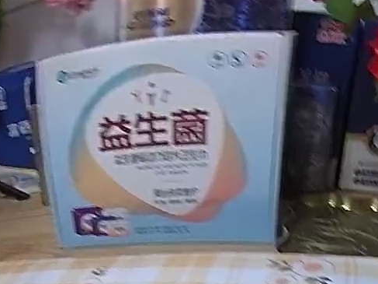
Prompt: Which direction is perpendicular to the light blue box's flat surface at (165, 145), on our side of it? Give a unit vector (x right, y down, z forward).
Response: (-0.25, 0.25, -0.93)

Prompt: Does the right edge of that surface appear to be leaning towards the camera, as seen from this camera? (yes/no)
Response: Yes.

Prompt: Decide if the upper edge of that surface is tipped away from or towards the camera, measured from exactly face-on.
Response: Towards.

